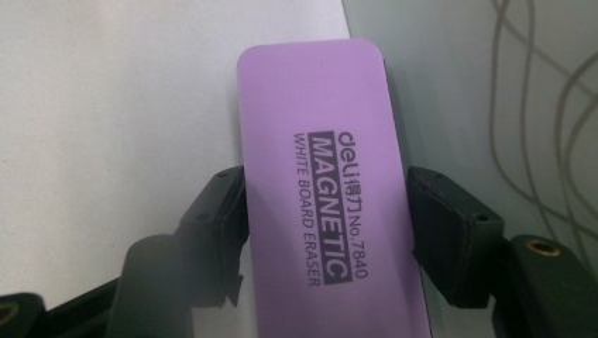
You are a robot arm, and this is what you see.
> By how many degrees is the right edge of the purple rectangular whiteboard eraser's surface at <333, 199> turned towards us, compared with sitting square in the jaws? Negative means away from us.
-1
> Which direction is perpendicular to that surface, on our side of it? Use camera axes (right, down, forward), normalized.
[0.02, -0.18, -0.98]
